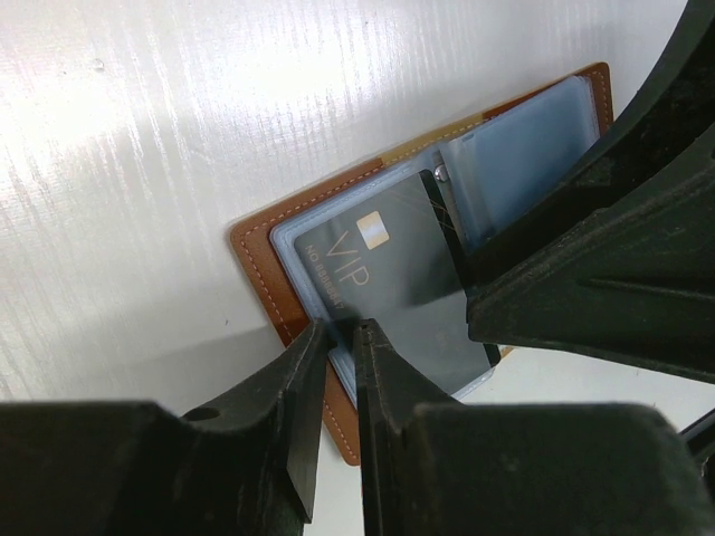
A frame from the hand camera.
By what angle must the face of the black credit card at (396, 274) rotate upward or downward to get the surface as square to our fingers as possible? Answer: Turn it downward by 40 degrees.
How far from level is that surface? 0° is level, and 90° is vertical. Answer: 5 degrees.
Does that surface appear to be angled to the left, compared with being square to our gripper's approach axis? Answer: No.
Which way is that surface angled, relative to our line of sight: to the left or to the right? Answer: To the right.
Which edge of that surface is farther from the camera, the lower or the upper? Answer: The lower edge.
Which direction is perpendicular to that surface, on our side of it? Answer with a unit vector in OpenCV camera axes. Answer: x=0.37, y=0.15, z=-0.92
